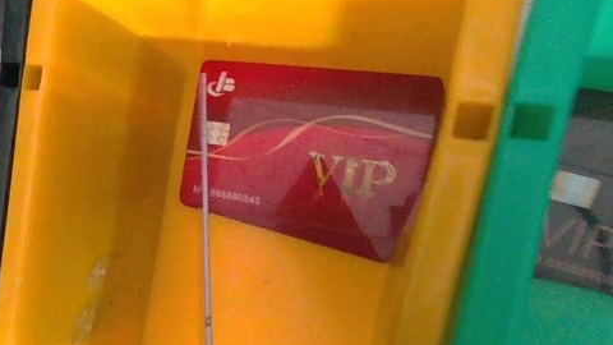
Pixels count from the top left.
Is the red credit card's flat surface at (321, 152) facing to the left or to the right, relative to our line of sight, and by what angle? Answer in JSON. {"direction": "left", "degrees": 11}
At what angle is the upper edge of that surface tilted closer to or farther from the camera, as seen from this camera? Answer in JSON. {"direction": "farther", "degrees": 7}
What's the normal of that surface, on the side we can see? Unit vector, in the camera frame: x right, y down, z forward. x=-0.21, y=-0.08, z=-0.97
